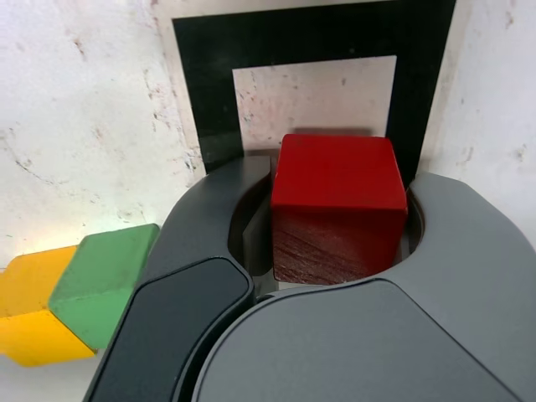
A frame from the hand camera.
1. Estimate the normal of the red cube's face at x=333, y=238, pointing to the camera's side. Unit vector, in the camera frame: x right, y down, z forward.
(-0.14, 0.56, -0.82)
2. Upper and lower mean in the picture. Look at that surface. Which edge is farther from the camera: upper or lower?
The lower edge.
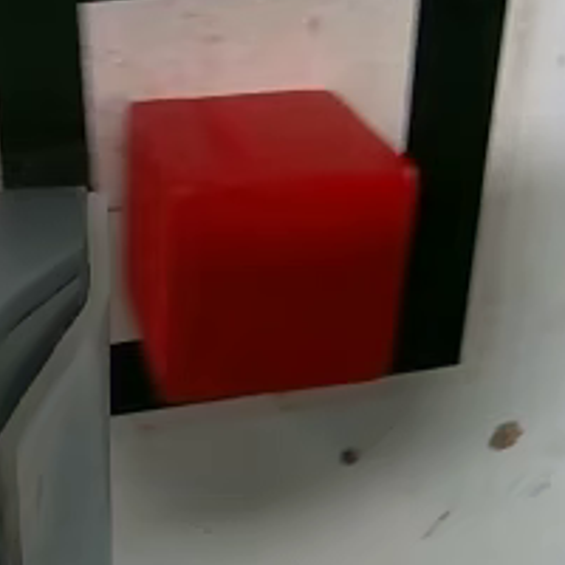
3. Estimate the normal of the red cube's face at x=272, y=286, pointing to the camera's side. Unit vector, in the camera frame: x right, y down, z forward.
(0.28, 0.47, -0.84)
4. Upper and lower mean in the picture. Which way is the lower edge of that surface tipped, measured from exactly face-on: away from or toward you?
Away from me.
